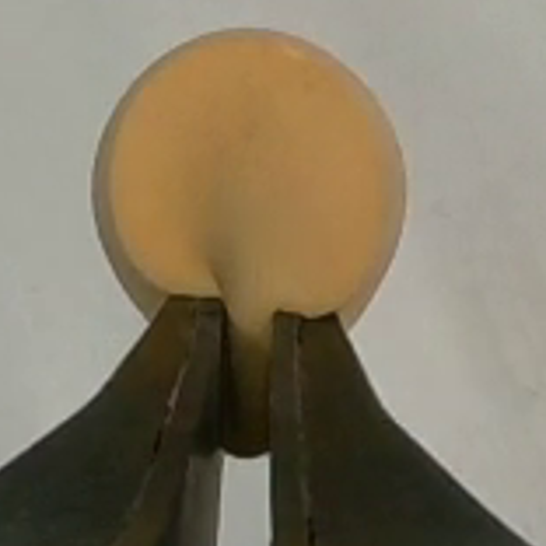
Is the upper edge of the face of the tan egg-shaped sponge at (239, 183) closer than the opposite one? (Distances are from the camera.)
No.
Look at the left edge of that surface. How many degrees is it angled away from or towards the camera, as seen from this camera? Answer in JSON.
{"direction": "away", "degrees": 5}
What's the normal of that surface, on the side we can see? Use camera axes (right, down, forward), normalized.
[-0.05, -0.11, -0.99]
